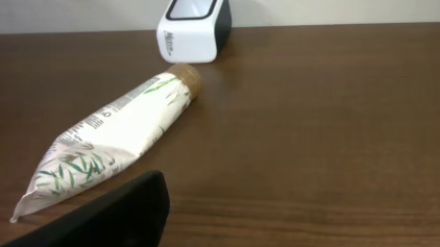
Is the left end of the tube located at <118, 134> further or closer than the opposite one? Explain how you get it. Ends: left <8, 219>; right <197, 72>
Axis, right to left (right, down, forward): [-0.56, 0.61, -0.56]
Result: closer
